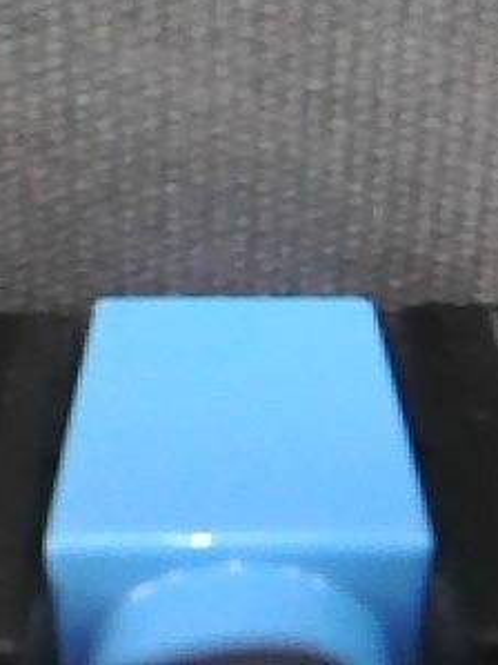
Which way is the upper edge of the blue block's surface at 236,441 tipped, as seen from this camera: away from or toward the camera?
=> Away
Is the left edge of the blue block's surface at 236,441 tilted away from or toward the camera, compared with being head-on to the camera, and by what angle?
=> Toward by 4 deg
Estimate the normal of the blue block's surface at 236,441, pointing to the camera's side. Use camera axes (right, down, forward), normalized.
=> [0.05, -0.82, -0.57]
